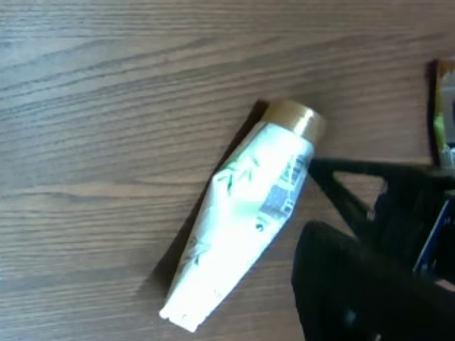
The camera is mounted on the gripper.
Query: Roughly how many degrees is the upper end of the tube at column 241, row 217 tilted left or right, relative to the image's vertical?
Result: 29 degrees right
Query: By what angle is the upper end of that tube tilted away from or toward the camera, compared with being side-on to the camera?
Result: 2 degrees away from the camera
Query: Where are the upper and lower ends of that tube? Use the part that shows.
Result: column 302, row 105 and column 178, row 329
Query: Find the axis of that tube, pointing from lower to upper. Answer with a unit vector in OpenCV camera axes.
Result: (0.48, -0.87, 0.10)
